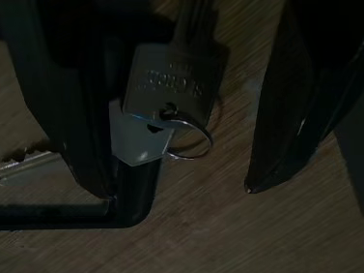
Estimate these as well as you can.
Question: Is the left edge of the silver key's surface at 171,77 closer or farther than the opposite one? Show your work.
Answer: Normal (right, down, forward): x=0.39, y=0.23, z=-0.89
Result: Closer

